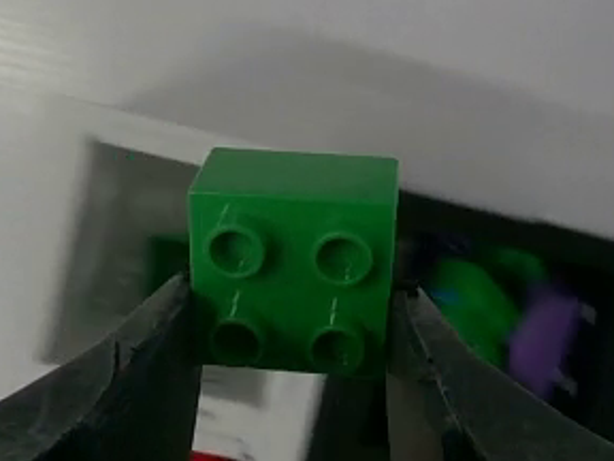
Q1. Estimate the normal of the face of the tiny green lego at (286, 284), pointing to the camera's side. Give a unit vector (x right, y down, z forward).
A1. x=-0.06, y=0.36, z=-0.93

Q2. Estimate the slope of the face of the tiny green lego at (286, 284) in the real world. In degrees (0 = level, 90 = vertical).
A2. 17°

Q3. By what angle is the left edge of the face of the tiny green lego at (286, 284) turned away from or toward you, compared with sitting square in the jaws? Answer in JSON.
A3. {"direction": "away", "degrees": 2}

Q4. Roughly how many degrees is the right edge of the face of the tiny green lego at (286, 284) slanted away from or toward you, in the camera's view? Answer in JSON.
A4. {"direction": "toward", "degrees": 5}

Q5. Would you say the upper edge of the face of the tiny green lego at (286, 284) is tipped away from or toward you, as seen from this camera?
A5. toward

